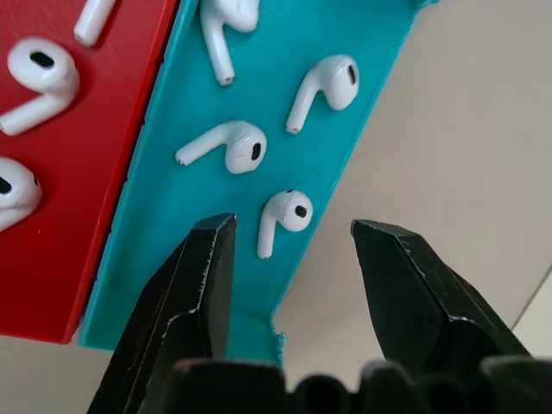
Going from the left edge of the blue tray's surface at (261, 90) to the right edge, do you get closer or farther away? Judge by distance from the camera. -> Farther away
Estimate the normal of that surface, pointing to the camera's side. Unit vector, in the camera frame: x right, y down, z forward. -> x=0.24, y=0.33, z=-0.91
